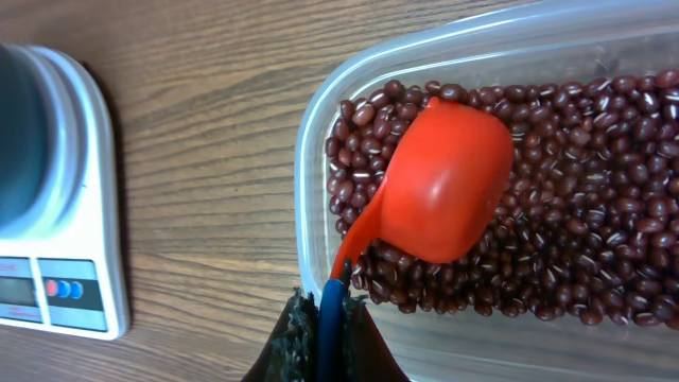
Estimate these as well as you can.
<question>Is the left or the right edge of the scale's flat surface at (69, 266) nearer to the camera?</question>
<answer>the right edge</answer>
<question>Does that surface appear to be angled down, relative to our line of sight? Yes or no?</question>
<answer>yes</answer>
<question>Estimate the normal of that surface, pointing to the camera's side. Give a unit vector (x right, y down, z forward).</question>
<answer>(-0.32, 0.12, -0.94)</answer>
